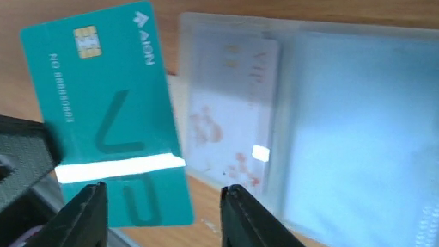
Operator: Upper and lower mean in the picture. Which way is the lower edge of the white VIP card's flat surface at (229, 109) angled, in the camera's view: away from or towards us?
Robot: away
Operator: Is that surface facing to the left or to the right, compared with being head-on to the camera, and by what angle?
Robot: 38 degrees left
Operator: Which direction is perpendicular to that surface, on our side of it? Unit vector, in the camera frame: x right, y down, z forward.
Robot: x=-0.63, y=0.21, z=-0.75
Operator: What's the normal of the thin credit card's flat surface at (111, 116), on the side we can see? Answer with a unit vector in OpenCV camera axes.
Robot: x=-0.04, y=0.33, z=-0.94
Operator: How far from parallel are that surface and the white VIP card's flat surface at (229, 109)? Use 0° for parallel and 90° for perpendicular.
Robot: 36 degrees
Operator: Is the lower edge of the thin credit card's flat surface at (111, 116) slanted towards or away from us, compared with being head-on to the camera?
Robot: away
